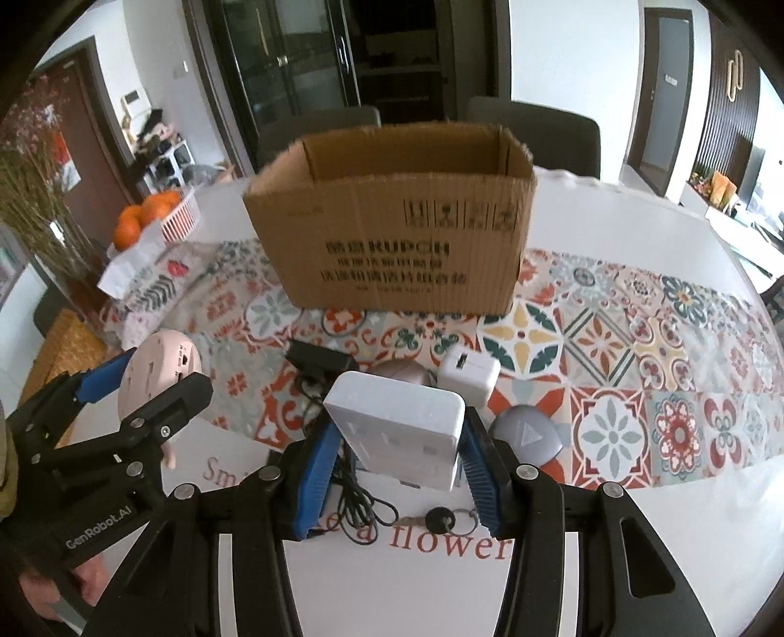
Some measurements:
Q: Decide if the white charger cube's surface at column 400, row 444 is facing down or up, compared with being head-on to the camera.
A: down
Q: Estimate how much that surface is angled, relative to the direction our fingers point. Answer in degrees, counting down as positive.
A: 31
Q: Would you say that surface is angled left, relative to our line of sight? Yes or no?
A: yes
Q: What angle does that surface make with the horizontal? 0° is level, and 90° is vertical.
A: 80°
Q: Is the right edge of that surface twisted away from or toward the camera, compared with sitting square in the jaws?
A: toward
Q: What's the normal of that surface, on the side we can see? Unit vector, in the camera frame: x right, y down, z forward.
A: (-0.29, 0.65, -0.71)
